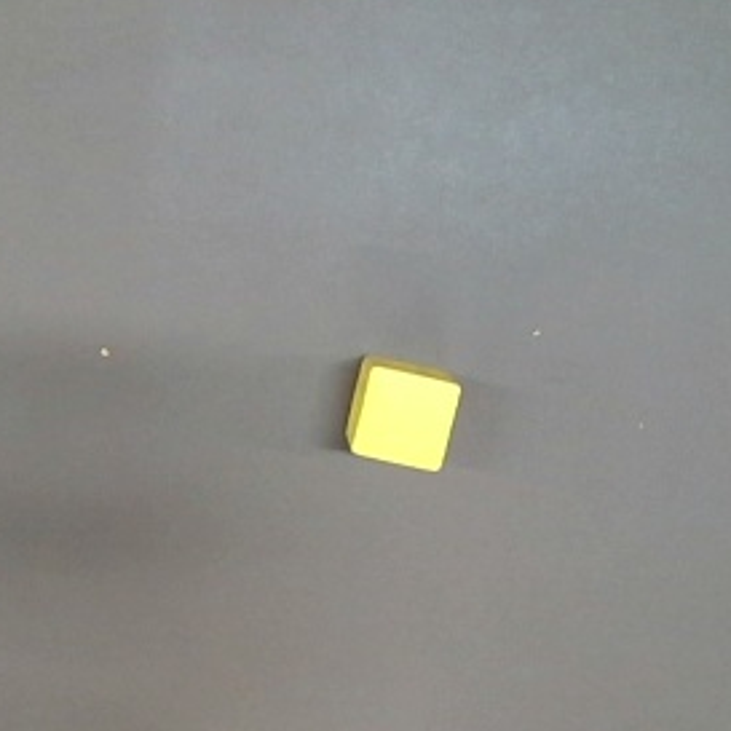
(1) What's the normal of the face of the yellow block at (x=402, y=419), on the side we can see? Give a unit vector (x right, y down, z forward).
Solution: x=0.00, y=0.11, z=-0.99
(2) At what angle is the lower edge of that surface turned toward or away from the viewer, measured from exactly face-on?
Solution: 9 degrees away from the viewer
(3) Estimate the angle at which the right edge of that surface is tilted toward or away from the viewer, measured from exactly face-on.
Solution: 2 degrees away from the viewer
